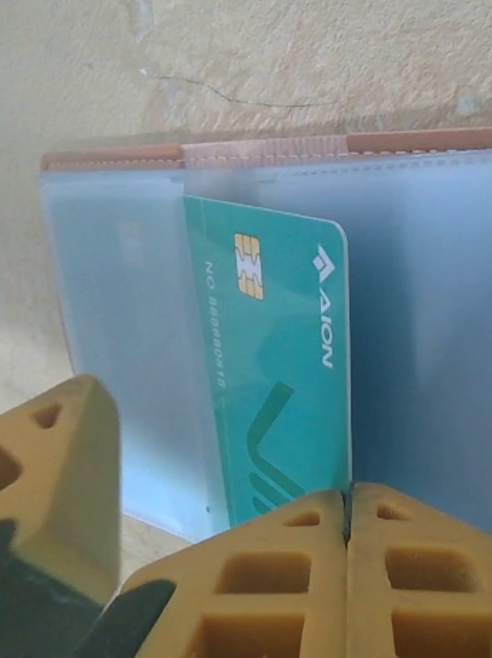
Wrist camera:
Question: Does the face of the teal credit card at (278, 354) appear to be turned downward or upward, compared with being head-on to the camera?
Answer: Down

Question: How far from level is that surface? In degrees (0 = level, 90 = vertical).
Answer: 9°

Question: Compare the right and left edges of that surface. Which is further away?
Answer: Left

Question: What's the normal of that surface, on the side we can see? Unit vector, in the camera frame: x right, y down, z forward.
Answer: x=-0.79, y=0.27, z=-0.55

